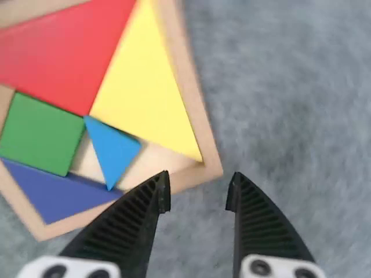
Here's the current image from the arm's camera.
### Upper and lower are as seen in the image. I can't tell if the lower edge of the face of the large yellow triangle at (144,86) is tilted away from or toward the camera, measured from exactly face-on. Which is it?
away

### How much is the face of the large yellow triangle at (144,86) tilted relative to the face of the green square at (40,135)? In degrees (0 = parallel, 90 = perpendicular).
1 deg

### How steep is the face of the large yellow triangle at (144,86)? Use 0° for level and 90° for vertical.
2 deg

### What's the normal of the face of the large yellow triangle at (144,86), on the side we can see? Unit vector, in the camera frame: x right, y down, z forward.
[0.21, 0.35, -0.91]

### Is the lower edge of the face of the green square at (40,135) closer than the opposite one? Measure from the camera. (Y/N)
N

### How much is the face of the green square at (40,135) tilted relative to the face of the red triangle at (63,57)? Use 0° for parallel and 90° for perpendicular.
1 deg

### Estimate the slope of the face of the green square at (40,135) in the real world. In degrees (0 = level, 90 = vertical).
1 deg

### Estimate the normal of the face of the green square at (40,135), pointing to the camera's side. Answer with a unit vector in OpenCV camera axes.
[0.19, 0.35, -0.92]

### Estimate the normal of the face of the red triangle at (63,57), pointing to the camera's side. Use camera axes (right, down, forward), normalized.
[0.18, 0.36, -0.92]

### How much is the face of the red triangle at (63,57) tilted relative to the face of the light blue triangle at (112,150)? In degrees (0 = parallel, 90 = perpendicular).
0 deg

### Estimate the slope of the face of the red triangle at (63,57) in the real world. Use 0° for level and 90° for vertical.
1 deg

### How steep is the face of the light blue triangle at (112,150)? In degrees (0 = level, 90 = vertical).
1 deg

